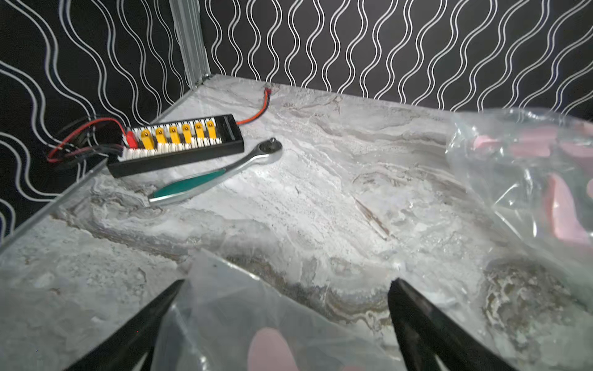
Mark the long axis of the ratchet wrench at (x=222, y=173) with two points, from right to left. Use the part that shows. (x=282, y=145) and (x=150, y=206)
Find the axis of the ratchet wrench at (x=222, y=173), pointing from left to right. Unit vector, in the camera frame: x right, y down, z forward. x=0.76, y=-0.43, z=0.49
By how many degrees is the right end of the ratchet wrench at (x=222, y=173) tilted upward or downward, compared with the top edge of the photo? 25° upward
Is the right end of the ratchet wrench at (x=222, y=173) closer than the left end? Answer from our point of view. no
